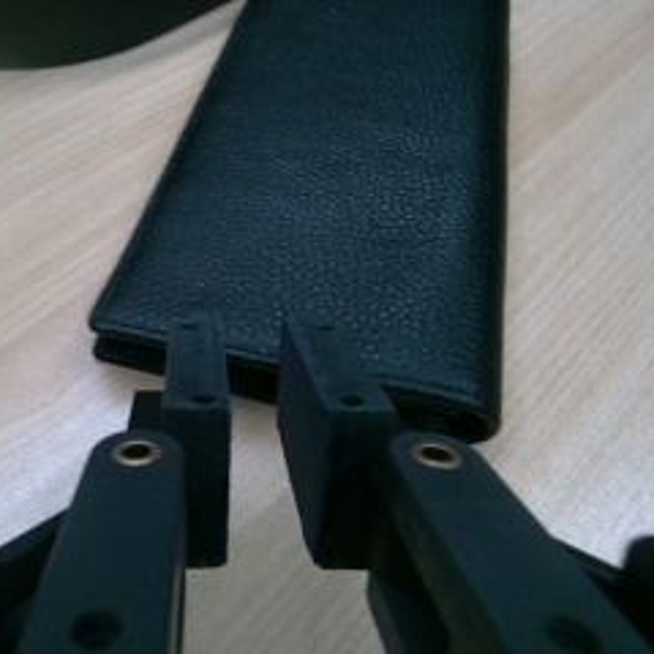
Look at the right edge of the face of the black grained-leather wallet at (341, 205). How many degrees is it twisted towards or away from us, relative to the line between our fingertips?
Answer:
Towards us by 5°
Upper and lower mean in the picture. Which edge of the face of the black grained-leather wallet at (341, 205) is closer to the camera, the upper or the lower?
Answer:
The lower edge
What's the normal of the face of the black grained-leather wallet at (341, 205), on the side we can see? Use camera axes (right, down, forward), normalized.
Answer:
(0.10, -0.56, -0.82)
